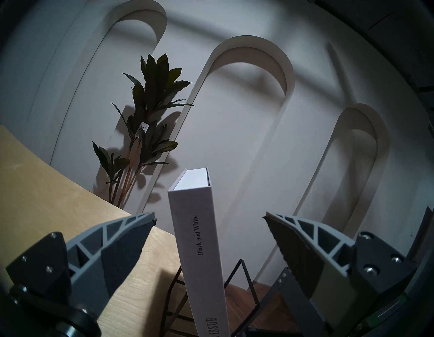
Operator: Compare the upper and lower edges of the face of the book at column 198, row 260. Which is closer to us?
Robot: Upper
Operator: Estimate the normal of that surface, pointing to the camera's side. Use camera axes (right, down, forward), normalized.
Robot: x=0.06, y=0.12, z=-0.99
